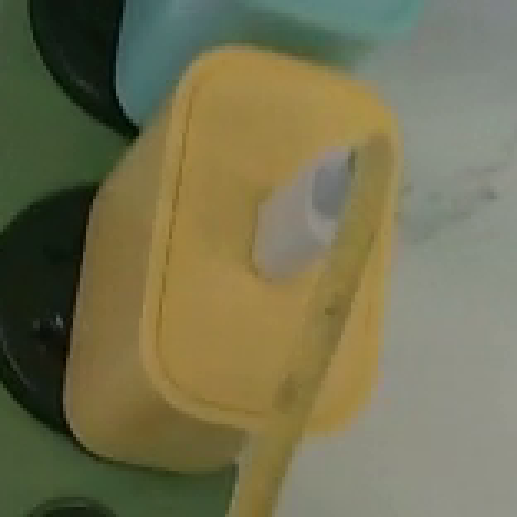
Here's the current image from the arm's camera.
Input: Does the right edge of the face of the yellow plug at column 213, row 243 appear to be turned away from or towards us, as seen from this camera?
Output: Away from us
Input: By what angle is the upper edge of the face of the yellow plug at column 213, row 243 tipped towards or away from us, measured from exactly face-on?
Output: 16° away from us
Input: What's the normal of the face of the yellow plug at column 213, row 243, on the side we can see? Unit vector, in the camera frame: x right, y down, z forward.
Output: [0.28, -0.25, -0.93]
